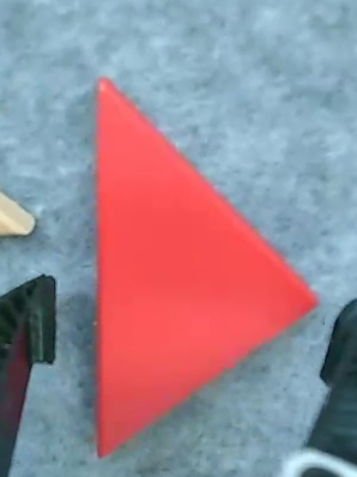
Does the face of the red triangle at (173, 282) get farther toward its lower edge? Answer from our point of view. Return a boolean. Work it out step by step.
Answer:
Normal (right, down, forward): [0.12, 0.42, -0.90]
Result: true
